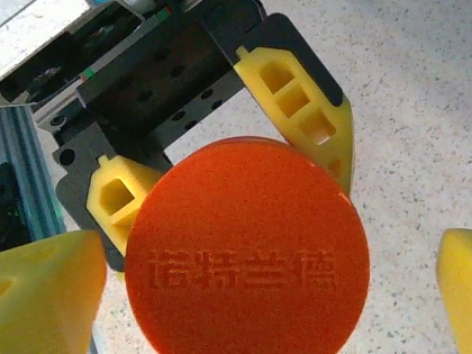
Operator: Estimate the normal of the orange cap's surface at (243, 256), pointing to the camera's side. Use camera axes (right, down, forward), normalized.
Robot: (-0.05, 0.07, -1.00)
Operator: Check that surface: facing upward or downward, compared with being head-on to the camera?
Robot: down
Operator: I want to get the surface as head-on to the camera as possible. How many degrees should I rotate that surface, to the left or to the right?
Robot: turn it right by 2 deg
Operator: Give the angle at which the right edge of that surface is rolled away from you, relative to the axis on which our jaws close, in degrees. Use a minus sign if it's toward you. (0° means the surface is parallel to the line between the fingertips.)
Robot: 1
